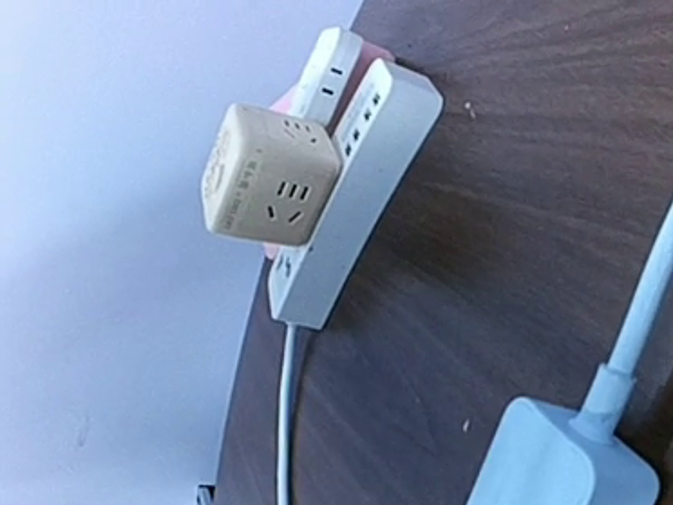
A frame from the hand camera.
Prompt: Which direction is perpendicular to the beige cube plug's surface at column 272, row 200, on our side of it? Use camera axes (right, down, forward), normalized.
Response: (0.25, 0.56, -0.79)

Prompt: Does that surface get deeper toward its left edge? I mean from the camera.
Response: Nope

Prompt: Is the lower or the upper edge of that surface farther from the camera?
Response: The lower edge

